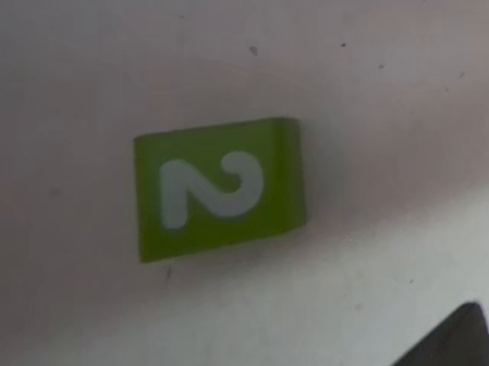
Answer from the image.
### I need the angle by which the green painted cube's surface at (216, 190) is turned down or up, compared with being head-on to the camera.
down by 4 deg

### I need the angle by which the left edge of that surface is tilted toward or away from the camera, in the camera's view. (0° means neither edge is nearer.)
away by 20 deg

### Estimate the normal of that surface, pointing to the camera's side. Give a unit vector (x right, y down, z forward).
[-0.31, 0.06, -0.95]

